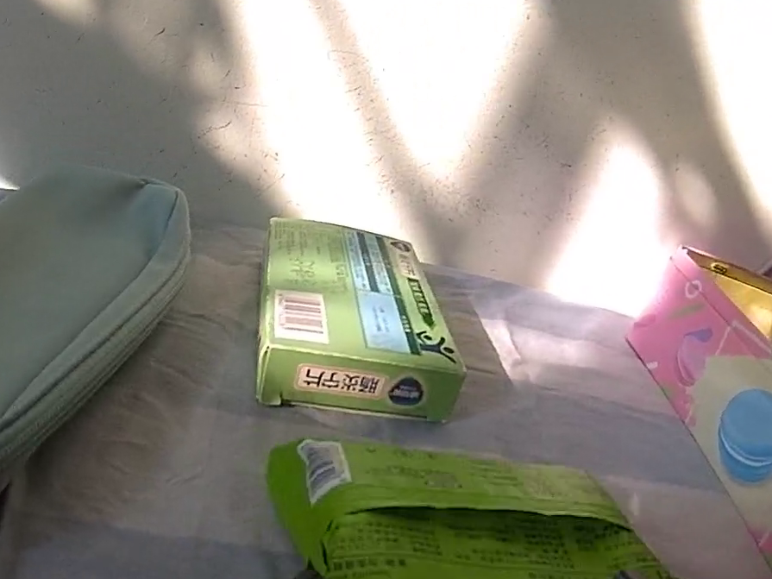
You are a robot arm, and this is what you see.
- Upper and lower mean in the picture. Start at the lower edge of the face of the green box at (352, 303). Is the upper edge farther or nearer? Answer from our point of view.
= farther
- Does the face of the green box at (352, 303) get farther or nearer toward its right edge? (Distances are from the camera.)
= farther
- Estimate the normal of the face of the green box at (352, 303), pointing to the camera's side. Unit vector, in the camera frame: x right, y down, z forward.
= (0.27, -0.85, -0.44)
